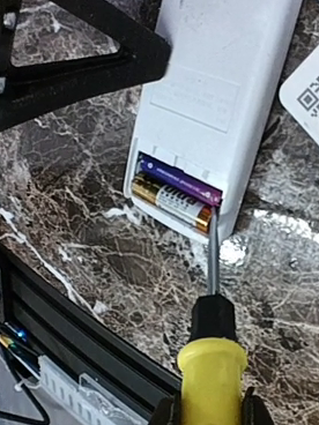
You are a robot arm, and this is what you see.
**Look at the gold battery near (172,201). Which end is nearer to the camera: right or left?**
right

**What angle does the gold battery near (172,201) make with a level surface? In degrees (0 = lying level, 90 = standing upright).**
0 degrees

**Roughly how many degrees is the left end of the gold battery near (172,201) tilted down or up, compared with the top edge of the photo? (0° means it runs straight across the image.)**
up by 27 degrees

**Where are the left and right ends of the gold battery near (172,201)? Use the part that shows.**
(131,181) and (213,222)

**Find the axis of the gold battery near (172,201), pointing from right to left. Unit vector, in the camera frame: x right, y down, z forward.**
(-0.76, -0.40, 0.52)

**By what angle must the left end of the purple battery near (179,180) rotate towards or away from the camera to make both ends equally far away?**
turn it towards the camera by 31 degrees

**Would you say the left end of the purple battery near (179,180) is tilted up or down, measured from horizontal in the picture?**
up

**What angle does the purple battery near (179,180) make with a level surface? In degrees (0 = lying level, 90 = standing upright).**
0 degrees

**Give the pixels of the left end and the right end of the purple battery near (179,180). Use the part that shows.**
(137,159) and (221,201)

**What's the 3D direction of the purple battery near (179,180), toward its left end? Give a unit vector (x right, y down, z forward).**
(-0.75, -0.42, 0.51)

